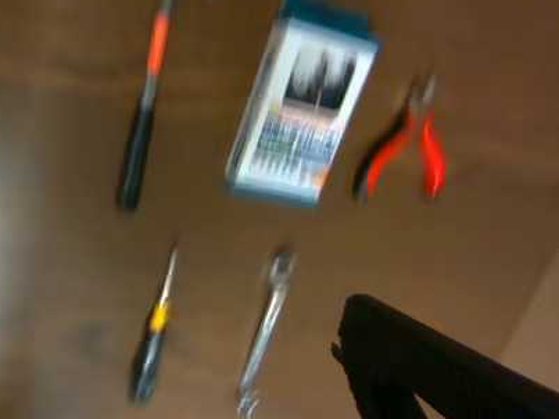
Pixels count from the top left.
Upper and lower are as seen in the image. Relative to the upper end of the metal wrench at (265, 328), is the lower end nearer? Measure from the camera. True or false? false
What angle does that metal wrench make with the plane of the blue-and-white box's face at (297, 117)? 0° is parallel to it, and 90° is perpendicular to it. 0 degrees
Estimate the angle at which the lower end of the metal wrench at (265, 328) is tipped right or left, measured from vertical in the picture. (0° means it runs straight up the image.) 17 degrees left
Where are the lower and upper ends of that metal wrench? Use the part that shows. (238, 415) and (290, 247)
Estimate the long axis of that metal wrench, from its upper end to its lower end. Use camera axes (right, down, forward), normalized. [-0.27, 0.92, 0.28]
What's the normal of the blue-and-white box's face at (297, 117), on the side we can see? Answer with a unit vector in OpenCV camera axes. [0.48, 0.37, -0.80]
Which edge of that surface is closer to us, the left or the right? the left edge
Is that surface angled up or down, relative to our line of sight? down
